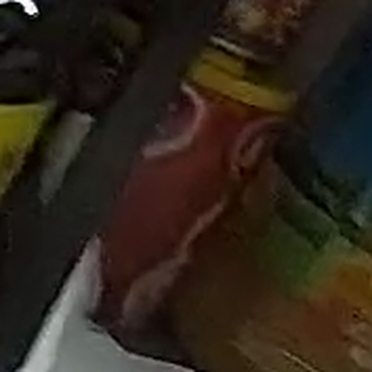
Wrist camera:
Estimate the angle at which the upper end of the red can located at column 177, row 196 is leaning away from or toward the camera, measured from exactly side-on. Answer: Toward by 18°
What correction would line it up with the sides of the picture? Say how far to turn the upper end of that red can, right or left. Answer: Turn it left by 29°
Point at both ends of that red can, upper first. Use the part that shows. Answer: column 251, row 66 and column 105, row 328
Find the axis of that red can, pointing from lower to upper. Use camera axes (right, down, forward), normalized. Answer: (0.44, -0.84, -0.30)
